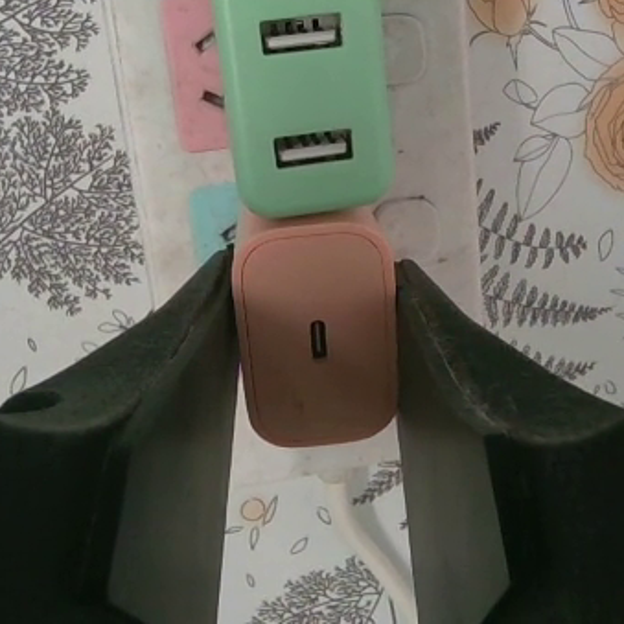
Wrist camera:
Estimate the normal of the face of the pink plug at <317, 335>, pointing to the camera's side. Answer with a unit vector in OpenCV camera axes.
(0.09, 0.39, -0.92)
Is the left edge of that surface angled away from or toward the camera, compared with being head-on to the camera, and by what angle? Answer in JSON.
{"direction": "toward", "degrees": 6}
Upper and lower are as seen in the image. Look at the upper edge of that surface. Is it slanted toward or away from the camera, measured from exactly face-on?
Toward.
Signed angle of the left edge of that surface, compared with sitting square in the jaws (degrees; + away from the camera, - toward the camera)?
-7
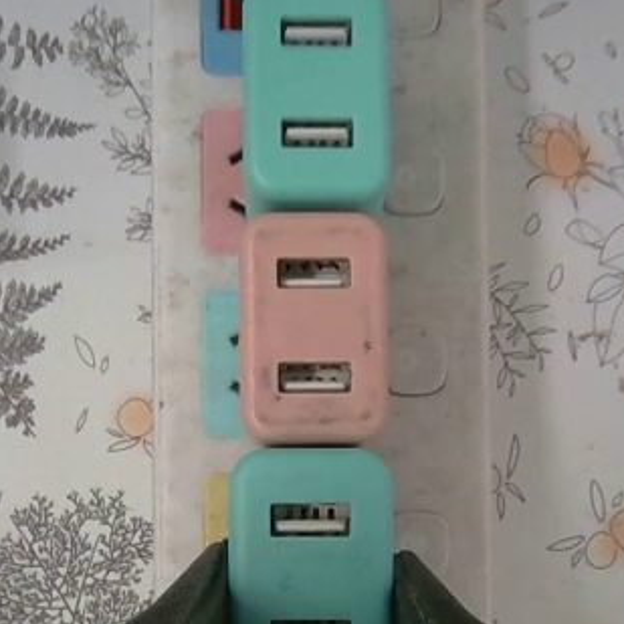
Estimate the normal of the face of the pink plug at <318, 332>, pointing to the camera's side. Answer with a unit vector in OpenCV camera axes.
(0.00, -0.22, -0.98)
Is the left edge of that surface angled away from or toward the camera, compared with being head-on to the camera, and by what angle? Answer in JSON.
{"direction": "toward", "degrees": 1}
